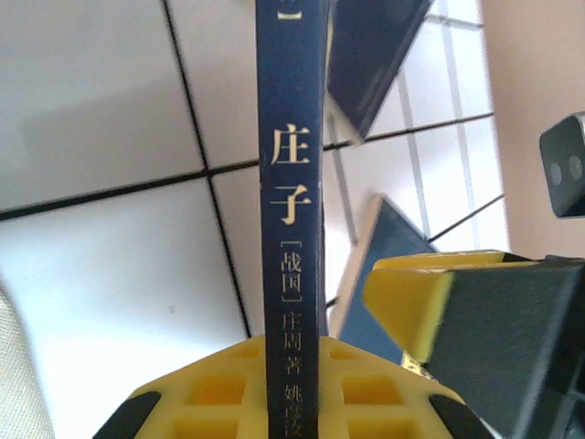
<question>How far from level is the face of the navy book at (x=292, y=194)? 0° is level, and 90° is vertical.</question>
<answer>43 degrees</answer>
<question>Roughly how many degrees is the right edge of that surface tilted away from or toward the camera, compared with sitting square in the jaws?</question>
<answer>0 degrees</answer>
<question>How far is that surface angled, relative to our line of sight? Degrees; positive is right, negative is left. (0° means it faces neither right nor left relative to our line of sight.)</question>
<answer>-1</answer>
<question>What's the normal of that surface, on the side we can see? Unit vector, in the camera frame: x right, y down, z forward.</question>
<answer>x=-0.01, y=0.16, z=-0.99</answer>
